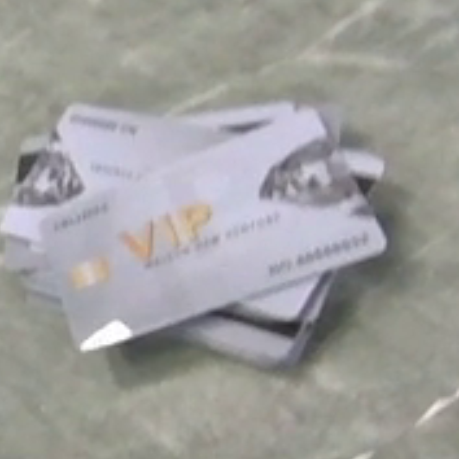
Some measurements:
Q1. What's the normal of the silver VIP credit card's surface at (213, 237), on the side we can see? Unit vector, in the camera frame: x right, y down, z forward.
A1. [-0.30, -0.45, -0.84]

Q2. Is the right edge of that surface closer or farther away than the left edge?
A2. closer

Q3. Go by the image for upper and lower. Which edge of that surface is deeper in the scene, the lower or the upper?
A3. the upper edge

